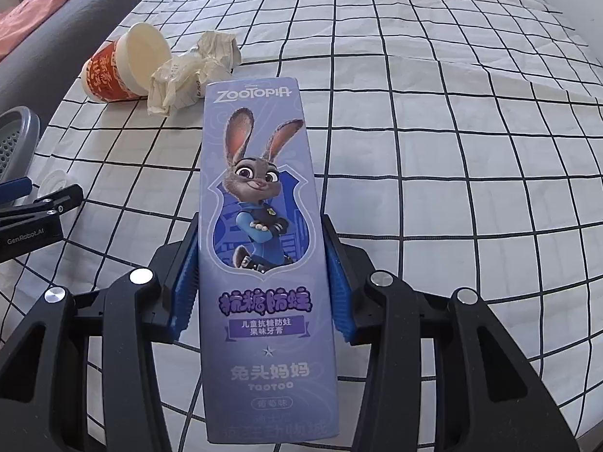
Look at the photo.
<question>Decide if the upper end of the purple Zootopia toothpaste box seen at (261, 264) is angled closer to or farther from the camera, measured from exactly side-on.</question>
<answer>farther</answer>
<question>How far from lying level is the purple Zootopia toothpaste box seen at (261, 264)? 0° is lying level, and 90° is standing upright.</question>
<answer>7°</answer>
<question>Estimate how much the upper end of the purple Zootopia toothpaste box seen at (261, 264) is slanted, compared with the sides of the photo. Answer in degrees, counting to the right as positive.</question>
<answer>-3</answer>
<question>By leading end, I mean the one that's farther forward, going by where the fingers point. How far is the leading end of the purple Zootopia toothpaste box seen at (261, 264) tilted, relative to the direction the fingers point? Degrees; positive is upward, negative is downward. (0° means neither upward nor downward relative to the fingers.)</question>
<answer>43</answer>
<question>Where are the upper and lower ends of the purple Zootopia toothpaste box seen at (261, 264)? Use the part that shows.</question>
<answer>(251, 79) and (272, 443)</answer>
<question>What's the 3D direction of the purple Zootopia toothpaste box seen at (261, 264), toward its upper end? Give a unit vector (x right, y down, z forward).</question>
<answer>x=-0.11, y=-0.95, z=0.28</answer>
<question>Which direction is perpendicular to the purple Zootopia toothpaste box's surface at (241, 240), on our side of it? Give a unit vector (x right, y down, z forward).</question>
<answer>x=0.07, y=-0.27, z=-0.96</answer>
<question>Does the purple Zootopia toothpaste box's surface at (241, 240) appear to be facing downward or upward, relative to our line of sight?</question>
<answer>up</answer>
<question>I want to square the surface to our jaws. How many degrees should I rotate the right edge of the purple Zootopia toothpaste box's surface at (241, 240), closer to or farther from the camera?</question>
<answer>turn it 3° farther from the camera</answer>
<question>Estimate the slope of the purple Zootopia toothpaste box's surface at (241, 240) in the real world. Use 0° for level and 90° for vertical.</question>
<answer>12°</answer>
